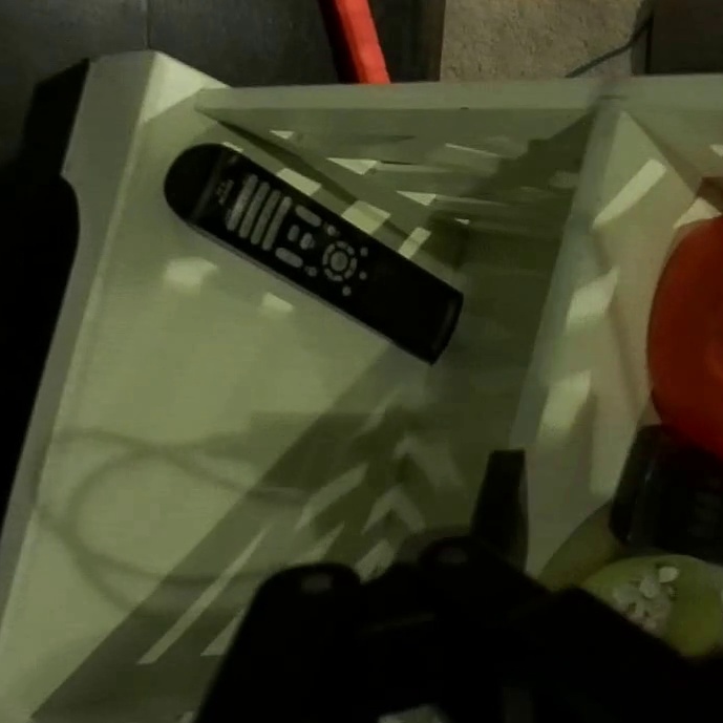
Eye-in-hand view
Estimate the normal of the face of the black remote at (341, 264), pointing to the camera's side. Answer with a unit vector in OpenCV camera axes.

x=0.62, y=0.22, z=-0.76

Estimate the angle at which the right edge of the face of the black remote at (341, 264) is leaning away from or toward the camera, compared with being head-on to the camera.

37° away.

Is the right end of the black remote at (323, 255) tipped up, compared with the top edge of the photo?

No.

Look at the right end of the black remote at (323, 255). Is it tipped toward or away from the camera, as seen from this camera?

Away.

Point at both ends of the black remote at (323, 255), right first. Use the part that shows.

(453, 334) and (173, 164)

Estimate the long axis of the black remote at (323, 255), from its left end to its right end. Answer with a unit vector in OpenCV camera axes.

x=0.68, y=0.34, z=0.65

